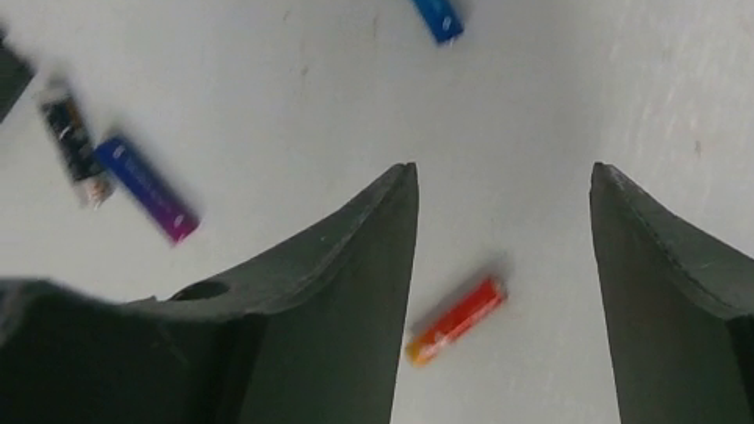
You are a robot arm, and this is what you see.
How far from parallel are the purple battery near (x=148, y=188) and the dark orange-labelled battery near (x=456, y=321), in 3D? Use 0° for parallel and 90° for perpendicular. 85°
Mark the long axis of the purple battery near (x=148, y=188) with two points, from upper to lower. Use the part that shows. (x=106, y=140) and (x=188, y=235)
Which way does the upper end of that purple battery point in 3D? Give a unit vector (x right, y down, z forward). [-0.63, -0.77, -0.13]
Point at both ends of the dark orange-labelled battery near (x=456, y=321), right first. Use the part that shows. (x=502, y=284) and (x=409, y=360)
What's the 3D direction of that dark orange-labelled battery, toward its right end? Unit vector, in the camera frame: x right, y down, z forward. [0.68, -0.61, -0.41]
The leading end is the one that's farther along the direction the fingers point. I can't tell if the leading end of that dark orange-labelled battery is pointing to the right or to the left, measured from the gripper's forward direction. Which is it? to the right
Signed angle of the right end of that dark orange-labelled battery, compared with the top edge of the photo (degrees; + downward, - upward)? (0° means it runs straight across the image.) -39
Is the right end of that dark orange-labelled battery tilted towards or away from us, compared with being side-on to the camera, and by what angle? 25° towards us
